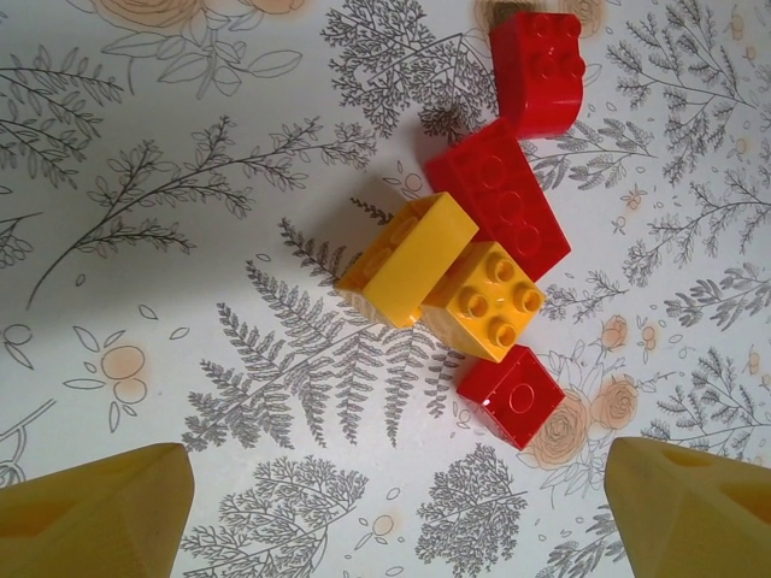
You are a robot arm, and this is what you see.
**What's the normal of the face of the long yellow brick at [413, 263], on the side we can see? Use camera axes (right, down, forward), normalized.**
(0.37, 0.05, -0.93)

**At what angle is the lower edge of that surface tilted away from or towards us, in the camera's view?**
0°

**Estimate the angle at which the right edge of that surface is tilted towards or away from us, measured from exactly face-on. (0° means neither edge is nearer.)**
25° away

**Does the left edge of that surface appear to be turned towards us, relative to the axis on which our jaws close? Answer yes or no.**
yes

